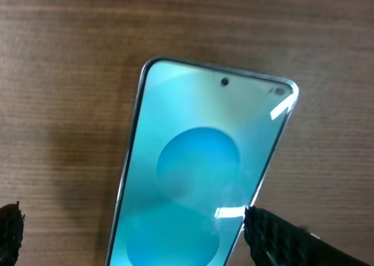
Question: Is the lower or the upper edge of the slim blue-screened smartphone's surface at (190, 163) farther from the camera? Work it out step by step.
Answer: Normal (right, down, forward): x=0.28, y=0.34, z=-0.90
Result: The lower edge.

